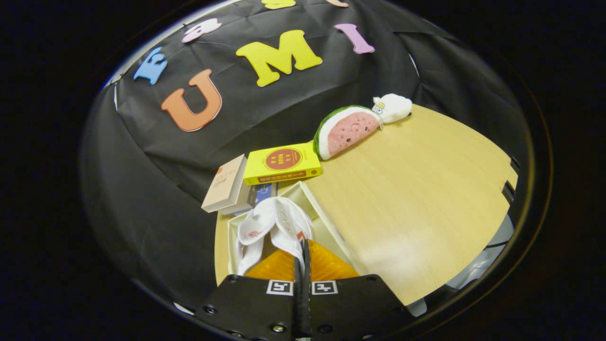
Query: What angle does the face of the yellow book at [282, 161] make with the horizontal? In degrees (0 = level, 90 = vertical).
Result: 22 deg
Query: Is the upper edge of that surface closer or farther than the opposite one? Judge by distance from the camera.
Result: farther
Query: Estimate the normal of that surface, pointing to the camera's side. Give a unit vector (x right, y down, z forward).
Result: x=-0.07, y=-0.70, z=-0.71
